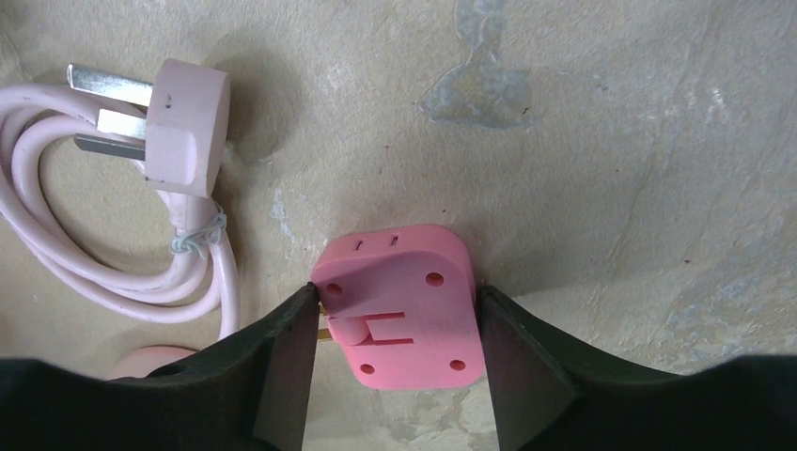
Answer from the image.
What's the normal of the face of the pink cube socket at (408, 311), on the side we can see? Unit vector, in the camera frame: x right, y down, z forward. x=-0.16, y=0.47, z=-0.87
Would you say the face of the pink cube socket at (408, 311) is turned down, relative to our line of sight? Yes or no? Yes
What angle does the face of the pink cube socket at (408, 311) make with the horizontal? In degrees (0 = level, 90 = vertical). 2 degrees
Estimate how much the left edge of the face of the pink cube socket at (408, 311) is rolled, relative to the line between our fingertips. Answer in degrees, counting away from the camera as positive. 8
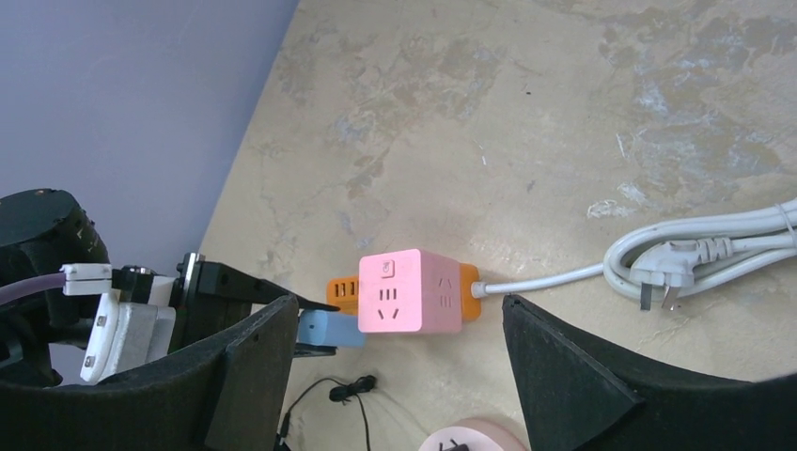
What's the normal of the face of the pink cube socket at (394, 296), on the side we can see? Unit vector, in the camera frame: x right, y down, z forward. x=-0.59, y=-0.21, z=-0.78
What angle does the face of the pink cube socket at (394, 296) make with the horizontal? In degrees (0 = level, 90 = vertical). 1 degree
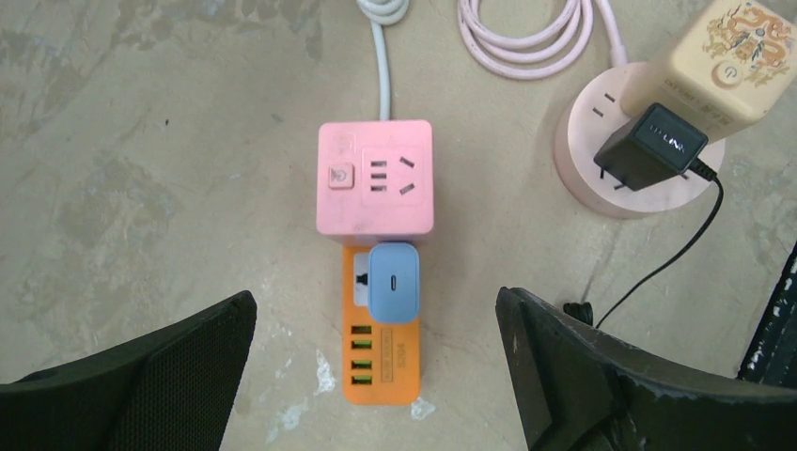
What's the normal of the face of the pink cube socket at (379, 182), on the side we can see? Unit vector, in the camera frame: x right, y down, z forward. x=-0.07, y=-0.12, z=-0.99
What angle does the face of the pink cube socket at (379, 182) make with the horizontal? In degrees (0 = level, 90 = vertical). 1 degree
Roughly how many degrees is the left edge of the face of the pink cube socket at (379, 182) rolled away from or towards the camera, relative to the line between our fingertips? Away from the camera by 4 degrees
